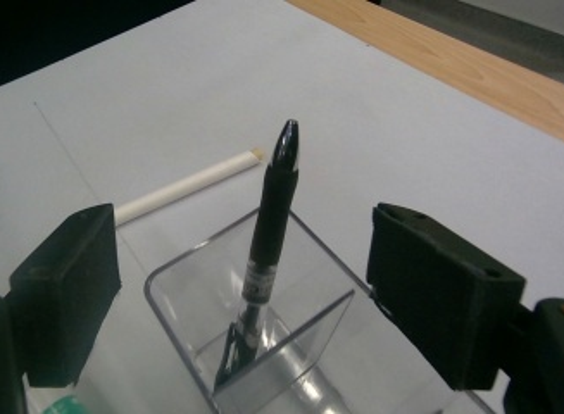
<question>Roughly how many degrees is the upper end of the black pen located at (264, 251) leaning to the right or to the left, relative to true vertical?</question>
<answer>To the right by 11°</answer>
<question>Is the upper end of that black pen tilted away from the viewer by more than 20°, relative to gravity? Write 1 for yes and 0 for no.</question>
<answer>1</answer>
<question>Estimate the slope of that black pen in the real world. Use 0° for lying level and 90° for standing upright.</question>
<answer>59°</answer>
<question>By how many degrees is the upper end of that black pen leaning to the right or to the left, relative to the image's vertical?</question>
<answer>To the right by 13°</answer>
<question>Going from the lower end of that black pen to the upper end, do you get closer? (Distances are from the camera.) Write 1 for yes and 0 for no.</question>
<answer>1</answer>
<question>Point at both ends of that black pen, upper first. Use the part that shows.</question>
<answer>(295, 120) and (232, 390)</answer>
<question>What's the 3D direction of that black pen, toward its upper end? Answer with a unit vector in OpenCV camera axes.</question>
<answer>[0.21, -0.89, -0.40]</answer>
